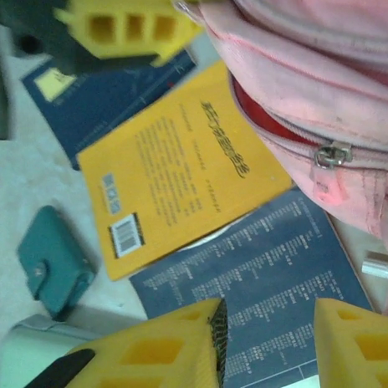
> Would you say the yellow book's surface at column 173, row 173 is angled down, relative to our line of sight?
No.
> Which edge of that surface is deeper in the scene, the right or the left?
Left.
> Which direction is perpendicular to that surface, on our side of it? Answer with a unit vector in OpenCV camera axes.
x=-0.56, y=-0.14, z=-0.82
